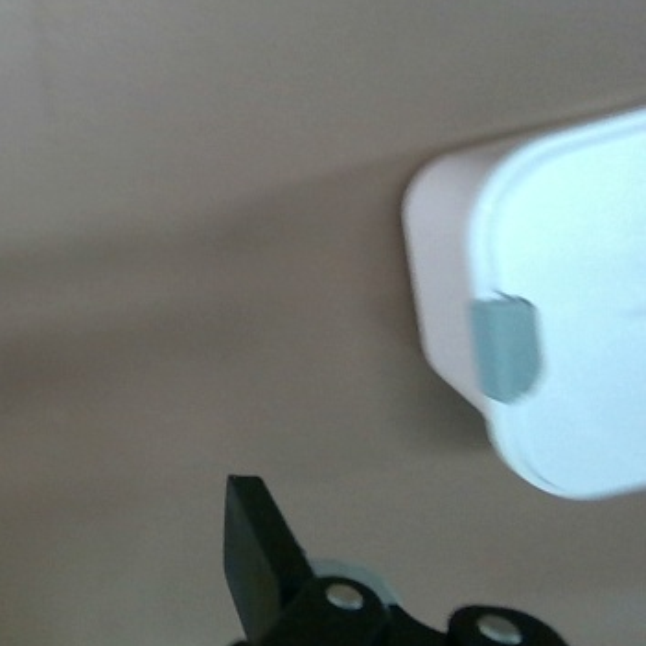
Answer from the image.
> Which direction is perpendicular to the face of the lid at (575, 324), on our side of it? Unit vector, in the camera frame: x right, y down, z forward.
x=0.46, y=0.29, z=-0.84
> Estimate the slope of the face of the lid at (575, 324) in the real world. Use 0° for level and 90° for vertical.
5 degrees
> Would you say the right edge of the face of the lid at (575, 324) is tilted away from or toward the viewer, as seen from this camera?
Away from the viewer
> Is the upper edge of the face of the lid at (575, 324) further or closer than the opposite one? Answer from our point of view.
Closer
